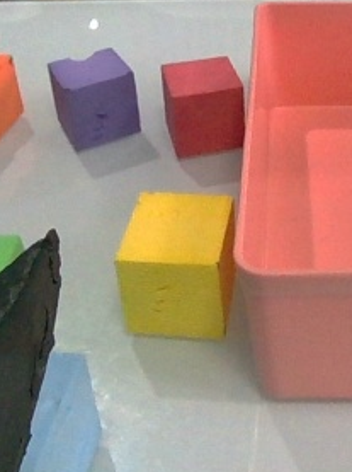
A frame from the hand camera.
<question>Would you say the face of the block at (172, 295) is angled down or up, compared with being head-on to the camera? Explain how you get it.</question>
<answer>Normal (right, down, forward): [-0.19, 0.67, -0.72]
Result: Down</answer>
